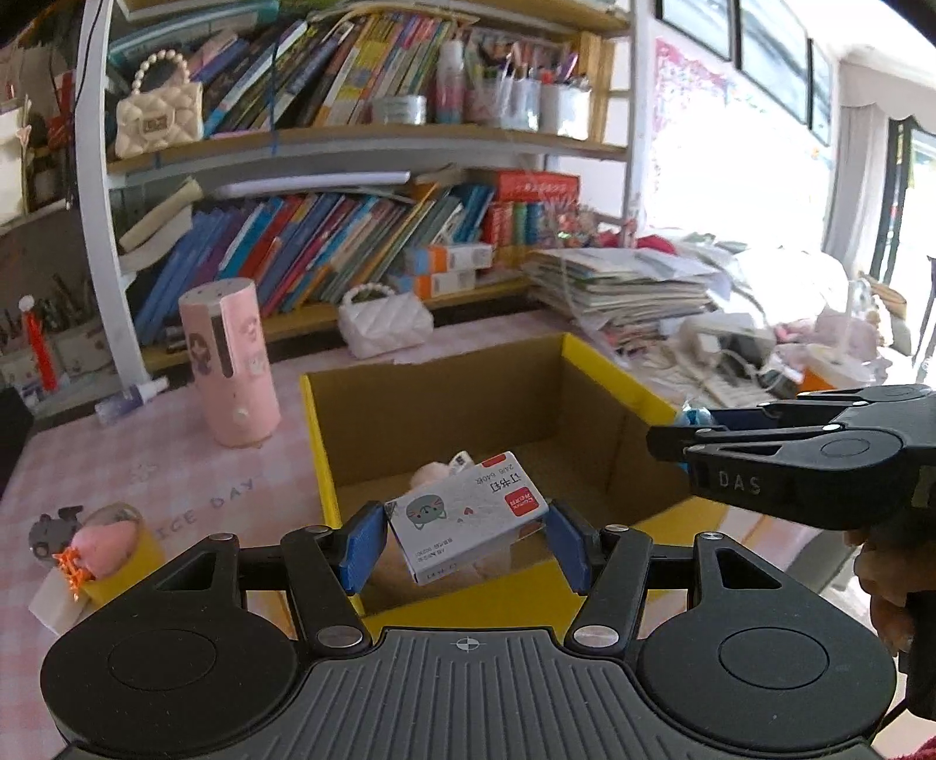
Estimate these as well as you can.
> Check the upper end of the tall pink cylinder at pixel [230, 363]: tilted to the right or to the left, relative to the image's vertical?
Left.
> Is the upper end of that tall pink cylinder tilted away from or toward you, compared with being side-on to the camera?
Toward.
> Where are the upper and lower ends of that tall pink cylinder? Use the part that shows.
[212, 282] and [252, 443]
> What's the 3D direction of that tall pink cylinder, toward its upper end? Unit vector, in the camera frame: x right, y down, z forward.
[0.01, -0.88, -0.47]
